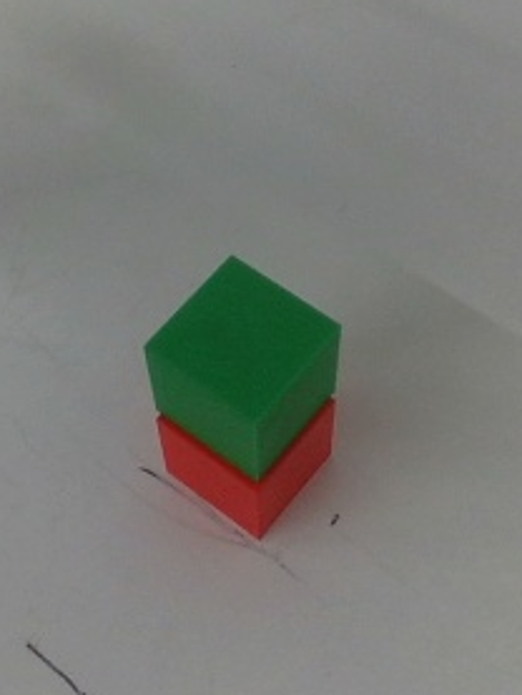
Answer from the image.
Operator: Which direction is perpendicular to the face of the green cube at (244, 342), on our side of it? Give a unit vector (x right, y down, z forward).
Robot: x=0.05, y=-0.37, z=-0.93
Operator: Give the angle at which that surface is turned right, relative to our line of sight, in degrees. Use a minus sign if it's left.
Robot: 2
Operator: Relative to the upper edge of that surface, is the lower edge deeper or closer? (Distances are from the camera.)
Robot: Closer
